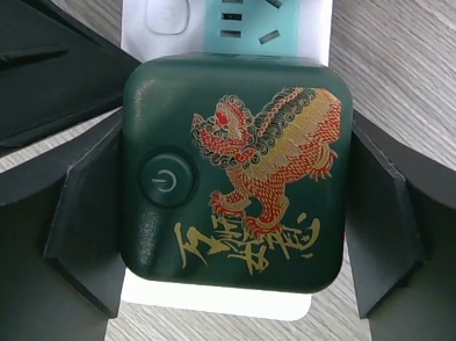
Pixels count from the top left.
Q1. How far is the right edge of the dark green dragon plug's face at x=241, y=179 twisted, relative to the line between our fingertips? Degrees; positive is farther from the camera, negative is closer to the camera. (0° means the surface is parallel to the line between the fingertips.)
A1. -3

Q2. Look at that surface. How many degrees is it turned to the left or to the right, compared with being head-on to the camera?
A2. To the left by 4 degrees.

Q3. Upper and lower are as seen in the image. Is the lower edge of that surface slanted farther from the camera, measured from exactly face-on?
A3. Yep.

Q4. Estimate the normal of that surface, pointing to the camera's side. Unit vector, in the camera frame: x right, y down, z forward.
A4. (-0.09, 0.24, -0.97)

